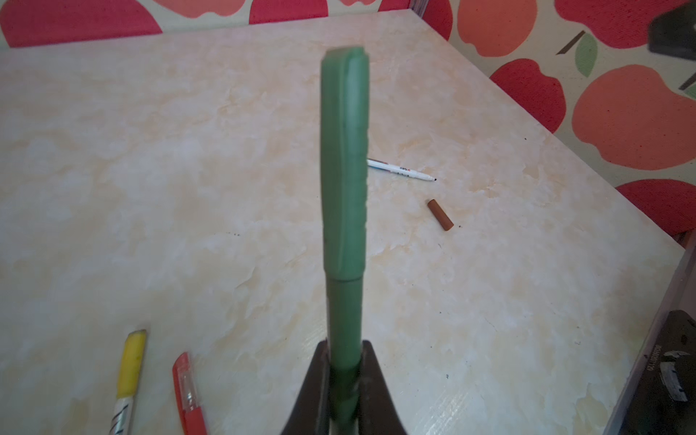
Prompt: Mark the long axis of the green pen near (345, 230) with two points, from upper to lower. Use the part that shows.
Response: (345, 46) and (344, 433)

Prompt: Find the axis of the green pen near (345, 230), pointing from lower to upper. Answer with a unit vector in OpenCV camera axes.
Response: x=0.01, y=-0.95, z=-0.32

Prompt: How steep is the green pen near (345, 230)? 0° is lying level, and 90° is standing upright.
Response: 47°

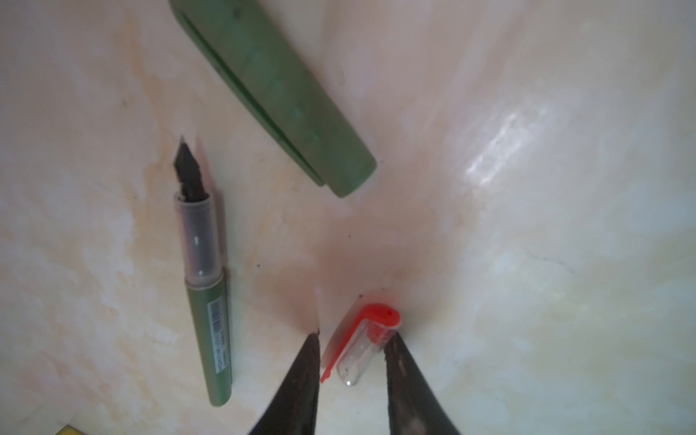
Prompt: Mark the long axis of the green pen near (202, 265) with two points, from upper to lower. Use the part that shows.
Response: (182, 137) and (224, 404)

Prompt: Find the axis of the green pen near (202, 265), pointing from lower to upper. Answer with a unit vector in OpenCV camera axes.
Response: x=0.15, y=-0.86, z=-0.50

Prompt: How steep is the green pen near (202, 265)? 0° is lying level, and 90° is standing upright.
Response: 1°

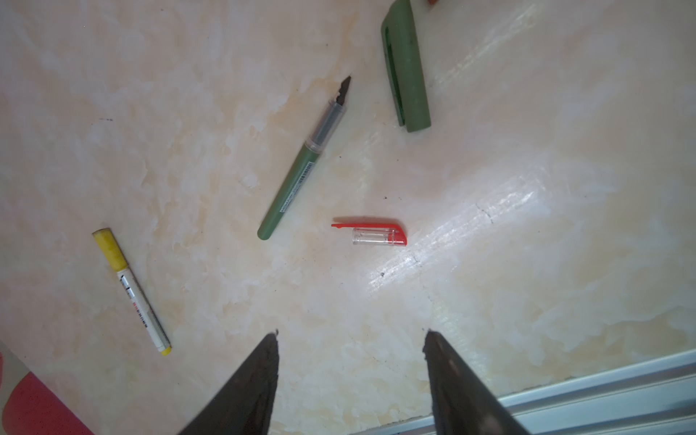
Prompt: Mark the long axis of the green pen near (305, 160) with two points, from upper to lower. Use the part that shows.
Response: (353, 78) and (260, 239)

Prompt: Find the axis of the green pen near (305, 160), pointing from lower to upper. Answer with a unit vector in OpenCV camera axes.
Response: x=0.56, y=-0.70, z=-0.45

